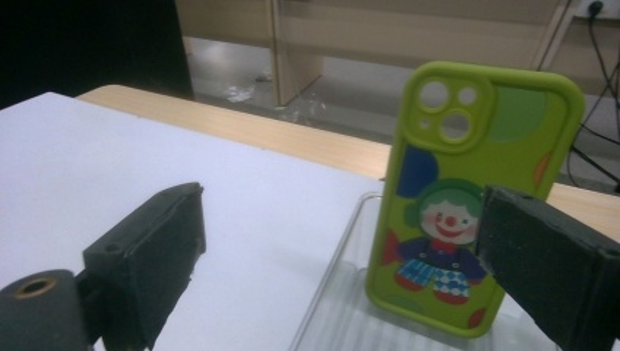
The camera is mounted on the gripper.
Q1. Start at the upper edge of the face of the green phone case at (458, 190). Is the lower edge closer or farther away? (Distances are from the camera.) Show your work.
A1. Normal (right, down, forward): (-0.36, 0.34, -0.87)
Result: Farther away.

